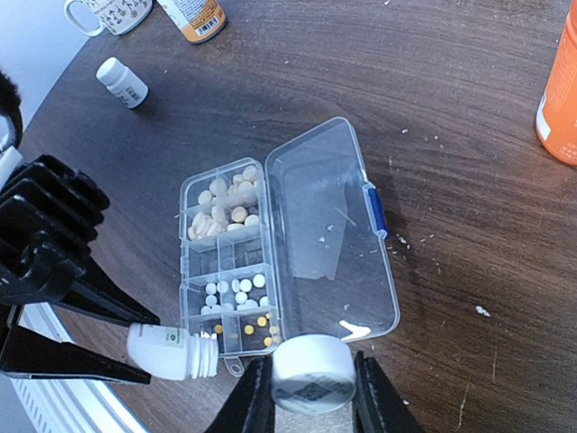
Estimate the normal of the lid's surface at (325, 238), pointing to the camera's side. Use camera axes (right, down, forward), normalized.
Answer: x=-0.36, y=-0.34, z=-0.87
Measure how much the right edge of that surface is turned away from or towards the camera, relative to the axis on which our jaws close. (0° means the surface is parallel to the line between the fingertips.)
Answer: 17 deg towards.
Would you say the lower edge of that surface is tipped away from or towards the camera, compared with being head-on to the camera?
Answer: Towards.
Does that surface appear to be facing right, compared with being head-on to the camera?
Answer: No.
